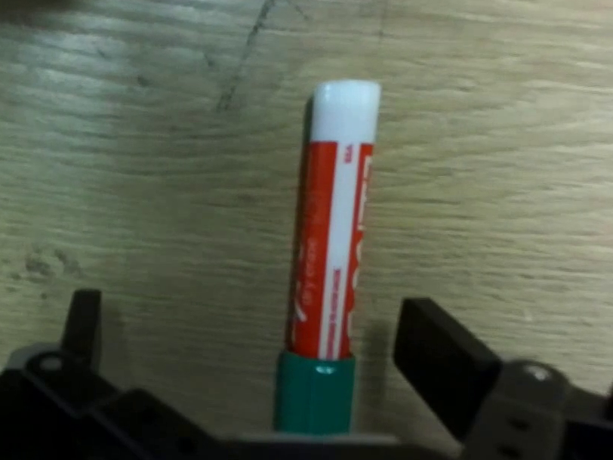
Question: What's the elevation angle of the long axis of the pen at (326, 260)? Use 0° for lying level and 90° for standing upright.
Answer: 1°

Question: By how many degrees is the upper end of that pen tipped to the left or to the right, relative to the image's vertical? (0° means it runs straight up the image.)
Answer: 5° right

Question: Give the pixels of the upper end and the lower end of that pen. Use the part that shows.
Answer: (342, 80) and (312, 437)

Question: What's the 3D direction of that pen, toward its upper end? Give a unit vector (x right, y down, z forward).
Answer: [0.07, -1.00, 0.01]

